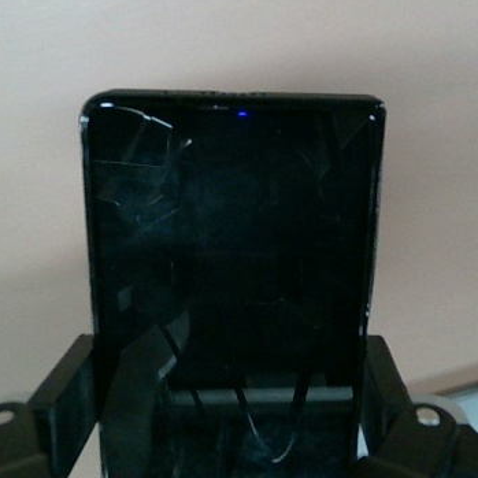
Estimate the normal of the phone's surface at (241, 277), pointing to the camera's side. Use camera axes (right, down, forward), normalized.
x=-0.03, y=0.34, z=-0.94
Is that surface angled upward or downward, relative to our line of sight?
down
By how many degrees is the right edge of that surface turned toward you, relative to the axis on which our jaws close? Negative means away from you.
-1
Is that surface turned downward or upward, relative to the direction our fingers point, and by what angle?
6 degrees down
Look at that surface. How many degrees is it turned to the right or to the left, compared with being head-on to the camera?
2 degrees left
